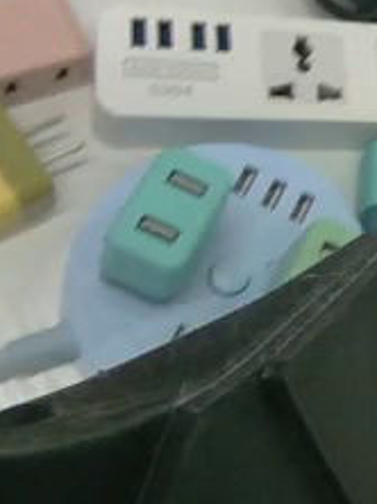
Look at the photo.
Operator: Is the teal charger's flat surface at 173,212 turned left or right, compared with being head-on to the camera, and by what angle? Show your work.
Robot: Normal (right, down, forward): [0.08, -0.28, -0.96]
Result: Right by 4°.
